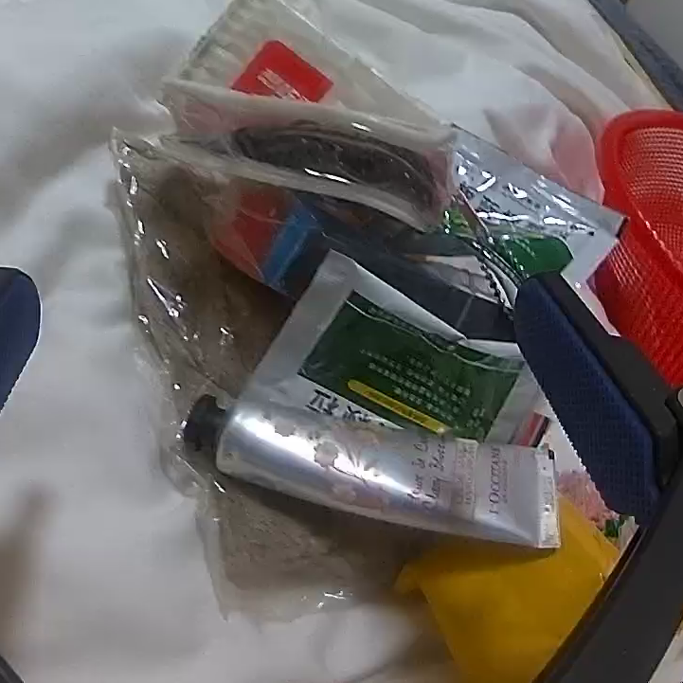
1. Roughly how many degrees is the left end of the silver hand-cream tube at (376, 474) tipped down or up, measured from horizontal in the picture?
up by 13 degrees
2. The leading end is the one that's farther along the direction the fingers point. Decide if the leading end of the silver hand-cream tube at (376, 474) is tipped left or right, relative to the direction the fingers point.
left
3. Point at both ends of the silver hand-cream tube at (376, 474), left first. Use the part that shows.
(188, 418) and (570, 504)
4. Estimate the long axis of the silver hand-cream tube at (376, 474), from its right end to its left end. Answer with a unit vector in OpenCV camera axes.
x=-0.96, y=-0.26, z=0.04
